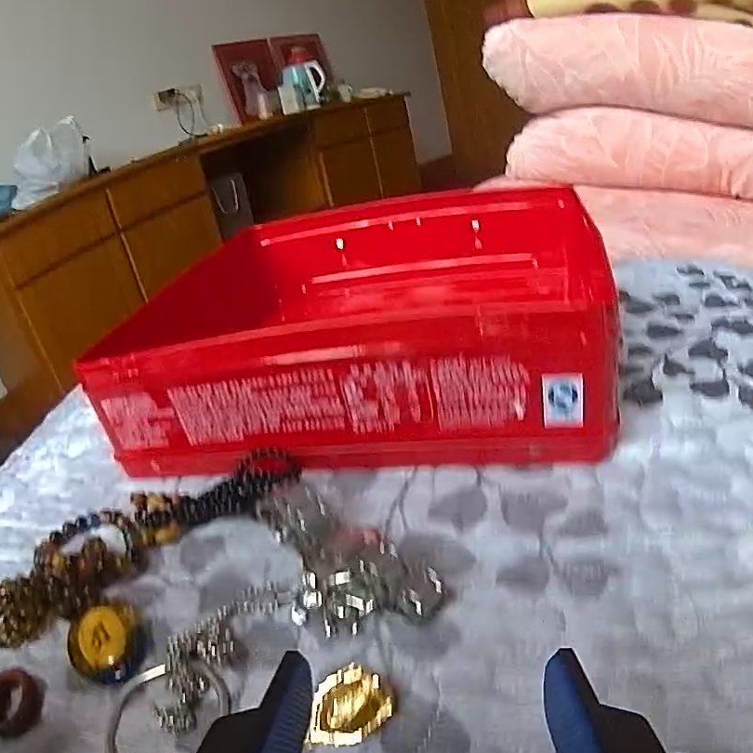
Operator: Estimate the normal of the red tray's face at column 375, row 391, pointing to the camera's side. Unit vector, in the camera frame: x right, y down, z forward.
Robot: [-0.22, 0.48, -0.85]
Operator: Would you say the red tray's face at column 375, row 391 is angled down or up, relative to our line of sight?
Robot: Down.
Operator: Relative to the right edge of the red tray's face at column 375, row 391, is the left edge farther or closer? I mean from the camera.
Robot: Farther.
